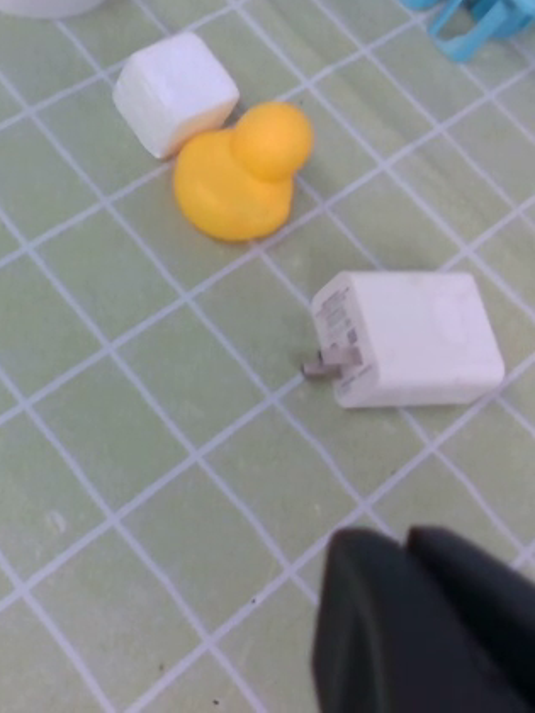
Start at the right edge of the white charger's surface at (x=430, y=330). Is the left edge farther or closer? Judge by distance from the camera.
Closer.
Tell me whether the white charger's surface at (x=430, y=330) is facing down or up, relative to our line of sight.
Up.
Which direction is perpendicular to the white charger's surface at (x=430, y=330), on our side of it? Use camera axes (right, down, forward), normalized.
(0.47, -0.39, -0.79)
